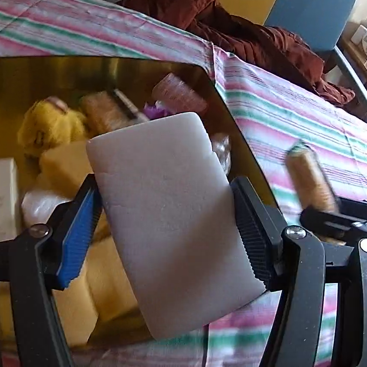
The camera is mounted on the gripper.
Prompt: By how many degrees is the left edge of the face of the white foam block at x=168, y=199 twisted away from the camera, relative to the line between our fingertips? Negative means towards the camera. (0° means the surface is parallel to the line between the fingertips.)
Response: -5

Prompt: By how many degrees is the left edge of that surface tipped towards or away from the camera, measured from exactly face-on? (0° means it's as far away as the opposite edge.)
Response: Towards by 7 deg.

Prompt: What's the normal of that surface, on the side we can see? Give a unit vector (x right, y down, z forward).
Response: (0.17, -0.18, -0.97)

